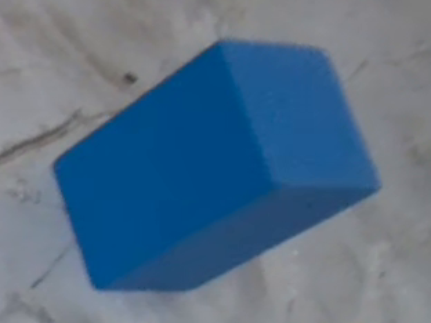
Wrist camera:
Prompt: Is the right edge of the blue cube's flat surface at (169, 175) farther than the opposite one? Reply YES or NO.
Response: NO

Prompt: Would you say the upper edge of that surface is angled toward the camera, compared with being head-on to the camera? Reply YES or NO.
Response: NO

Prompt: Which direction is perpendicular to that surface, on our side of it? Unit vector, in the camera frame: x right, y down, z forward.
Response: [-0.51, -0.13, -0.85]

